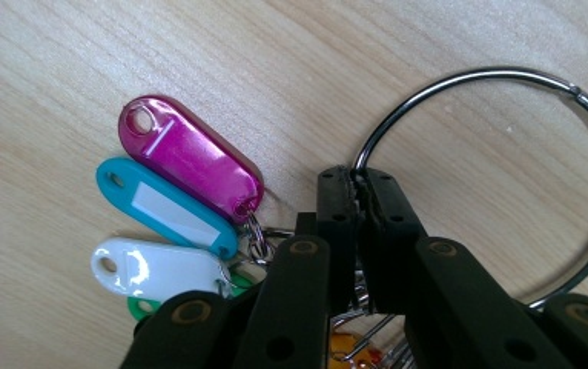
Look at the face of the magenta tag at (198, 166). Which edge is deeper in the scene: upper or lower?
Lower.
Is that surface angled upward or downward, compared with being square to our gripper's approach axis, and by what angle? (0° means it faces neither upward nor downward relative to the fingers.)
0°.
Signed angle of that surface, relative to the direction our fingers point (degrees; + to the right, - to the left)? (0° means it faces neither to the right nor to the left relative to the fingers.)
2
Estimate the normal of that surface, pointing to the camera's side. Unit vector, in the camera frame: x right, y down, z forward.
[-0.05, 0.30, -0.95]
